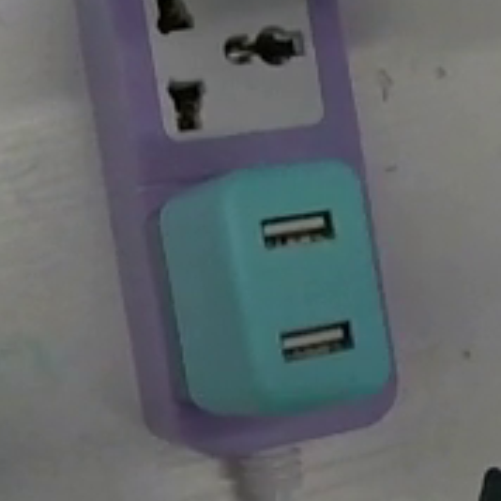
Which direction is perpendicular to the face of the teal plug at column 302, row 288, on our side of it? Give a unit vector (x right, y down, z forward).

x=0.31, y=-0.11, z=-0.94

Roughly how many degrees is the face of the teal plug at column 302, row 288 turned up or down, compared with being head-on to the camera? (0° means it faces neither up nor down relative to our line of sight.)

5° up

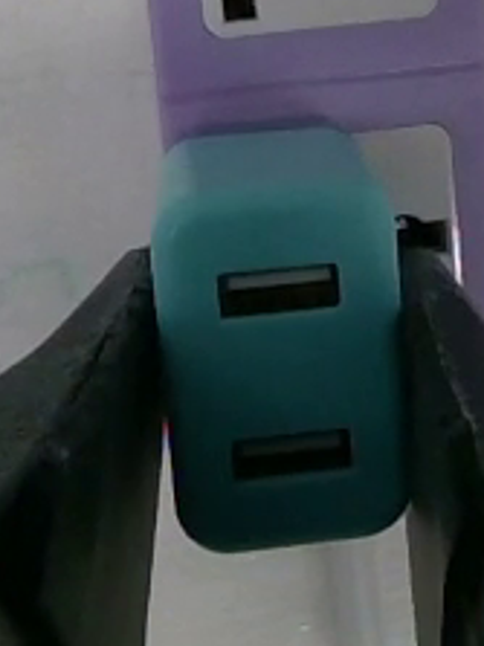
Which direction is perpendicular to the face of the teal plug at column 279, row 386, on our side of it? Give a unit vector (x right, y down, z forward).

x=0.01, y=0.27, z=-0.96

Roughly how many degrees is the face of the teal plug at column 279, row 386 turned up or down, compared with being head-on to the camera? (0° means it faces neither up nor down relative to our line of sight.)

19° down

